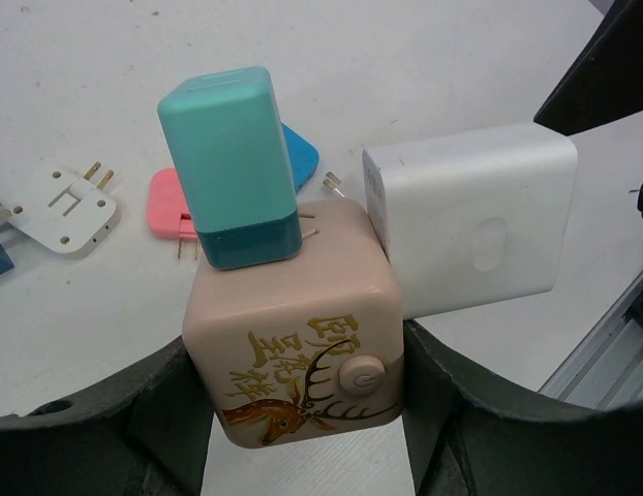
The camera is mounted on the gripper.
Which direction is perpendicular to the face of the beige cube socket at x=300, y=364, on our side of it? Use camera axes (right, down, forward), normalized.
x=0.09, y=0.45, z=-0.89
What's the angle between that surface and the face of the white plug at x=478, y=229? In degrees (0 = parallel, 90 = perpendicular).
3°
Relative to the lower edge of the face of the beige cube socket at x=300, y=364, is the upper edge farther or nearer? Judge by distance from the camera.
nearer
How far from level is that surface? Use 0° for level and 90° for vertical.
47°
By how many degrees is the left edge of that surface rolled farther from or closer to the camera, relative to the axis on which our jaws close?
6° closer to the camera
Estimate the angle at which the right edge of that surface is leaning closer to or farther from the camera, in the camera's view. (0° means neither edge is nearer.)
4° farther from the camera
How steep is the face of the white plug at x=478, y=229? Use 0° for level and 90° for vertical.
45°
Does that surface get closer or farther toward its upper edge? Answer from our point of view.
closer
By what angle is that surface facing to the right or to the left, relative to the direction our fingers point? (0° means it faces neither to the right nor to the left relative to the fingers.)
6° to the right
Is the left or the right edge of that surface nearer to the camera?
the left edge
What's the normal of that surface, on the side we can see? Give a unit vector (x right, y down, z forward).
x=0.09, y=0.41, z=-0.91
